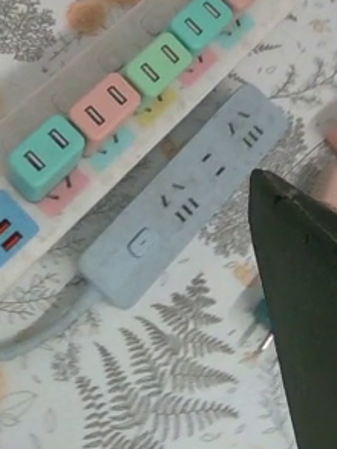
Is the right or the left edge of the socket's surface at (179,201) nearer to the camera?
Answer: the left edge
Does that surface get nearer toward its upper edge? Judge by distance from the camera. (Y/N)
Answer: N
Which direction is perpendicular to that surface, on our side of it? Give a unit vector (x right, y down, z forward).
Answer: [0.30, -0.10, -0.95]
